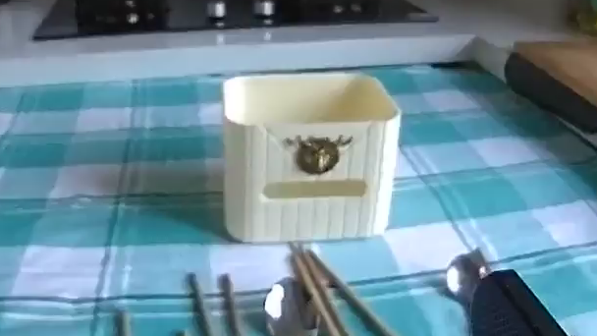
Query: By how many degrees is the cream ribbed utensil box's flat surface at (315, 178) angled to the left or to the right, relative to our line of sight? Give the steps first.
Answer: Normal (right, down, forward): [0.13, 0.49, -0.86]
Result: 10° right
